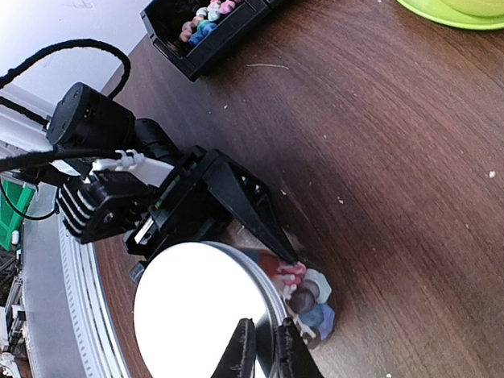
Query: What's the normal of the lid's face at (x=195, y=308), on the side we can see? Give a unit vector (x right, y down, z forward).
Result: [-0.52, -0.25, -0.82]
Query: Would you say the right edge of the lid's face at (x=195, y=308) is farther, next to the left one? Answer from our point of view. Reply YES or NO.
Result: NO
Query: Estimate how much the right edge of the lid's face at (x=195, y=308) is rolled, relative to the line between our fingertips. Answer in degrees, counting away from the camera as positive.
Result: -28
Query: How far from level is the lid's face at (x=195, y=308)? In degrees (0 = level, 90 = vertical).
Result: 1°
